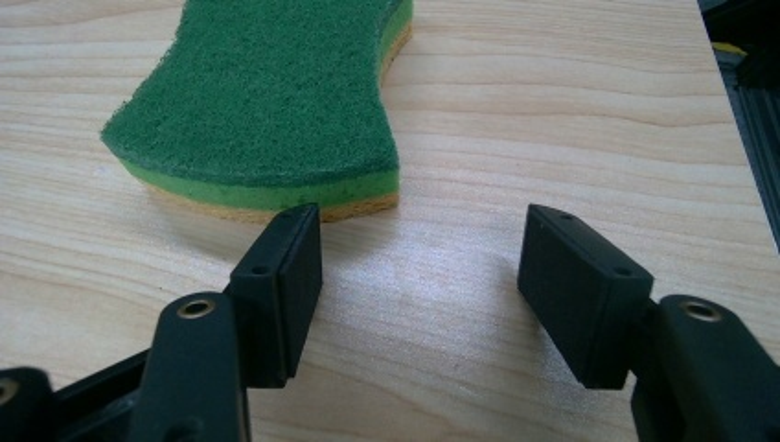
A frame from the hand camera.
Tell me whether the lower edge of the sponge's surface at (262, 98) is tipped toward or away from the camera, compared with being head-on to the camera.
Toward
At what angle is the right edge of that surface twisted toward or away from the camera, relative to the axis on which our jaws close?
0°
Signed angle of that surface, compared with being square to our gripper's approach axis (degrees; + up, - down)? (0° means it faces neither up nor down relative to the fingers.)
45
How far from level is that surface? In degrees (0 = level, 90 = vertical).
2°
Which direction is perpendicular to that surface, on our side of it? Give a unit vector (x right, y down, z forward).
[0.01, -0.46, -0.89]
